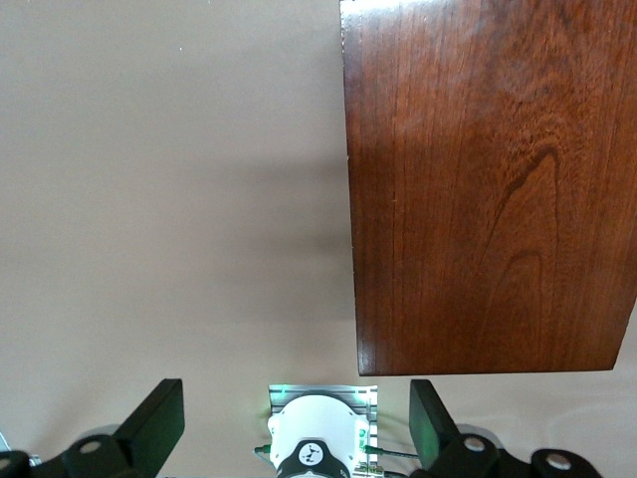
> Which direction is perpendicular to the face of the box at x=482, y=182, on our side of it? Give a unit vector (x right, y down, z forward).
x=-0.05, y=0.41, z=-0.91
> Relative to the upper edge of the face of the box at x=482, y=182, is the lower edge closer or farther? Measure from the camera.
farther
